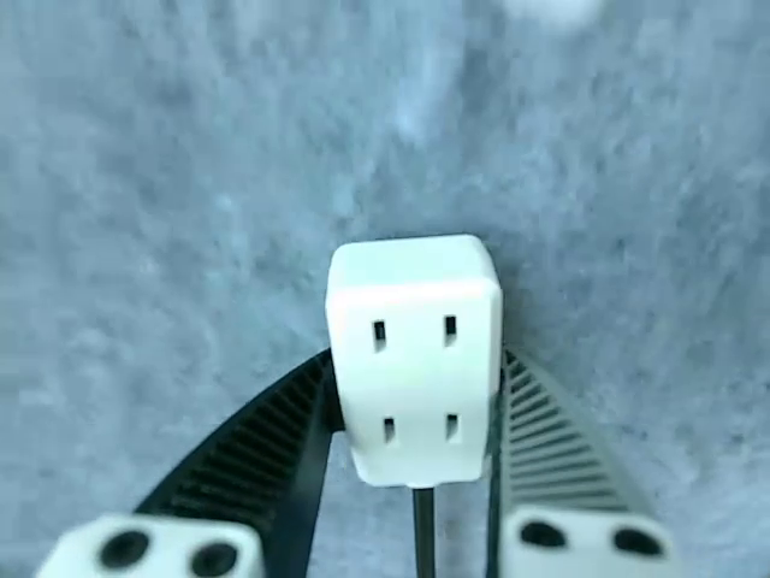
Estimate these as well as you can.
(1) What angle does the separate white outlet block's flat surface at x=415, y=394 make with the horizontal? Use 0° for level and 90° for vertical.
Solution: 5 deg.
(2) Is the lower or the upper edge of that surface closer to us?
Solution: Upper.
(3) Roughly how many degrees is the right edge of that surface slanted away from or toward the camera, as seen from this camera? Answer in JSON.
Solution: {"direction": "away", "degrees": 3}
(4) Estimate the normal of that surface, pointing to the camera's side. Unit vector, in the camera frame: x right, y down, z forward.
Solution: (-0.01, 0.54, -0.84)
